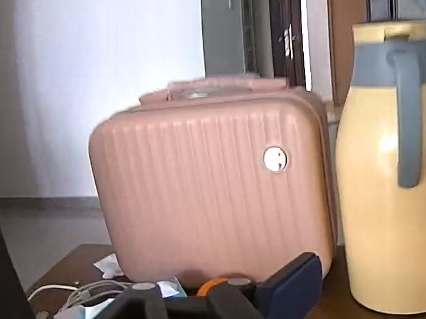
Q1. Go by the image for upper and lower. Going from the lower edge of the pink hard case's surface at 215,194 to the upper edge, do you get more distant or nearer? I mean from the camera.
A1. Nearer.

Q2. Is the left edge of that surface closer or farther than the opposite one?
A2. Farther.

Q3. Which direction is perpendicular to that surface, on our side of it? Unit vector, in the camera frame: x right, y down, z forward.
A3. (-0.31, 0.28, -0.91)

